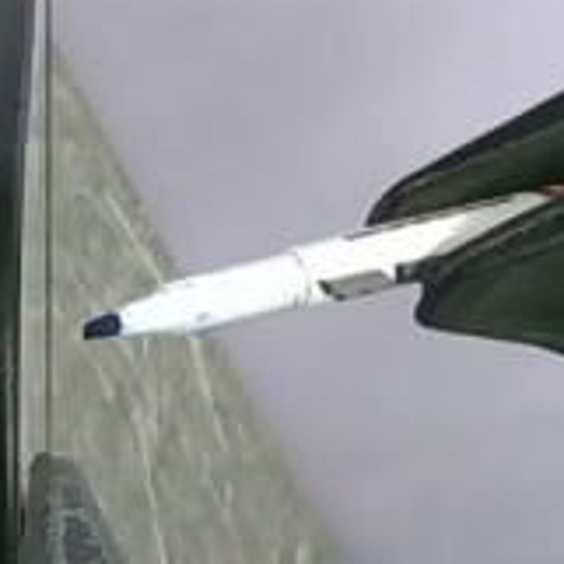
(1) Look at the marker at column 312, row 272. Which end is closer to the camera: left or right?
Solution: the left end
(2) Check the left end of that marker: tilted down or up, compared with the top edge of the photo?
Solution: down
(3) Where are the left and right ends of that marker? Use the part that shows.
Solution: column 85, row 337 and column 550, row 203
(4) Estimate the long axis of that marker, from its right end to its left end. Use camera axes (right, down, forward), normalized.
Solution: (-0.88, 0.26, -0.40)
